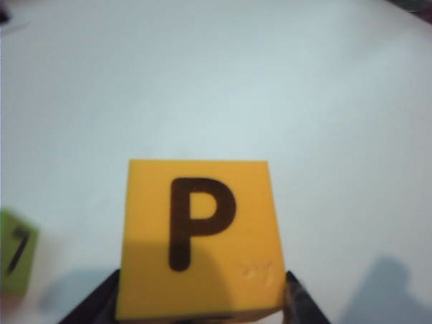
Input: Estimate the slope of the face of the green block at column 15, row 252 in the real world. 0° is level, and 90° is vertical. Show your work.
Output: Normal (right, down, forward): (1.00, -0.04, 0.08)
Up: (0.05, -0.46, -0.89)
Result: 90 deg
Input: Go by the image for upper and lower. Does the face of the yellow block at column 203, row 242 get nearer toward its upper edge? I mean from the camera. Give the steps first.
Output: Normal (right, down, forward): (0.13, -0.40, -0.91)
Result: no
